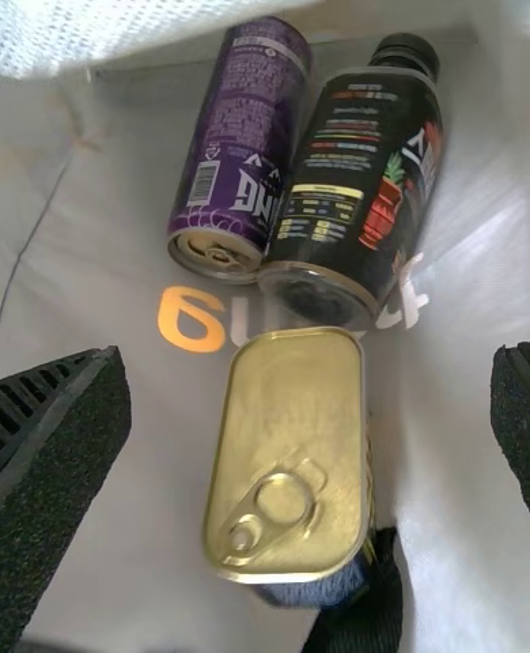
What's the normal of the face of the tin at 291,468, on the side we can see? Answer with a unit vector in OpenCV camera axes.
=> x=-0.24, y=-0.44, z=-0.87
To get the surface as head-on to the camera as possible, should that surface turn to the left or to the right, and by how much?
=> Turn it right by 12°
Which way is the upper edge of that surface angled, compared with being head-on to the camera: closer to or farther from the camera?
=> Farther
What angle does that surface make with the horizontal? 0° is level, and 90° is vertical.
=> 4°
